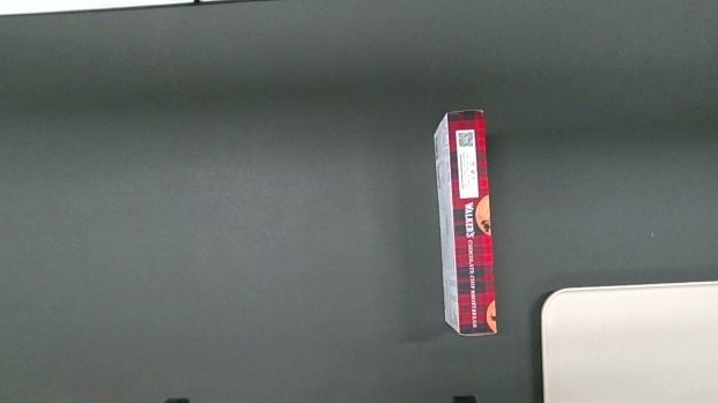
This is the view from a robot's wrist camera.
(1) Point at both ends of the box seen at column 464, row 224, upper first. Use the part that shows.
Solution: column 454, row 112 and column 474, row 334
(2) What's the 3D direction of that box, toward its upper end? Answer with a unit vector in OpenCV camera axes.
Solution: [-0.08, -0.99, 0.14]
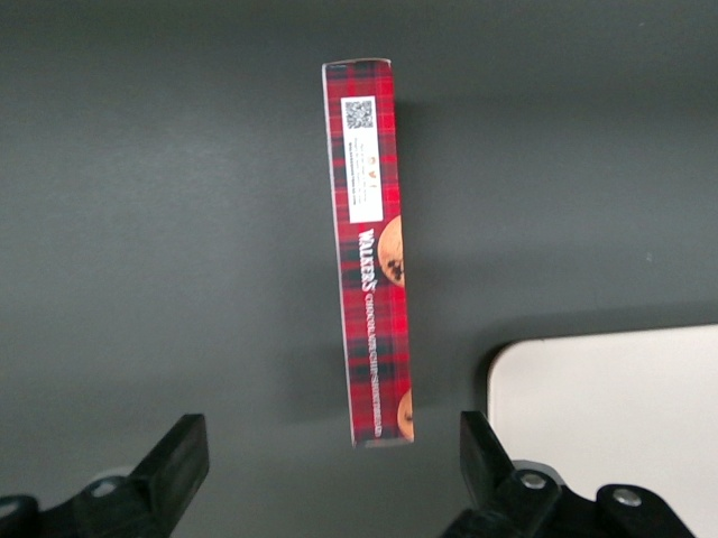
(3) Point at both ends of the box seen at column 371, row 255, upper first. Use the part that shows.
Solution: column 358, row 59 and column 384, row 445
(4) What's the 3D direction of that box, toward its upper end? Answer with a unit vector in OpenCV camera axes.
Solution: [-0.07, -0.99, -0.14]
